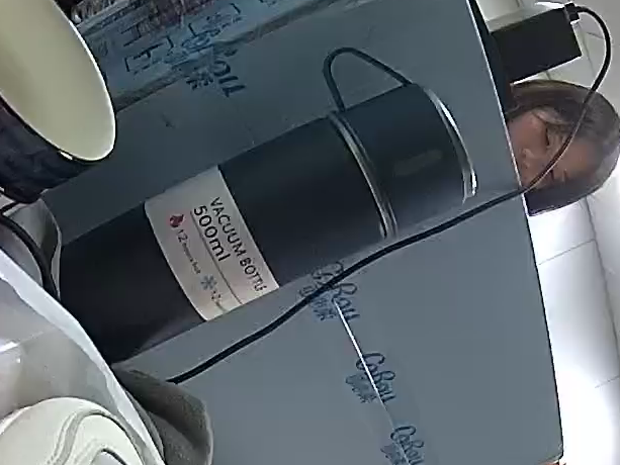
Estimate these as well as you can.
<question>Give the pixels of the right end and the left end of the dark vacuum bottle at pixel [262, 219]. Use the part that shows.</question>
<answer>[456, 129] and [72, 320]</answer>
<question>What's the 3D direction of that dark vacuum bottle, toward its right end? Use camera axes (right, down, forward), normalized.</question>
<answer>(0.89, -0.45, 0.03)</answer>
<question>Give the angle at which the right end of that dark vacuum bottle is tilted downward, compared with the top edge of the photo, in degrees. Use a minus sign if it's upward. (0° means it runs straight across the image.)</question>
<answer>-26</answer>
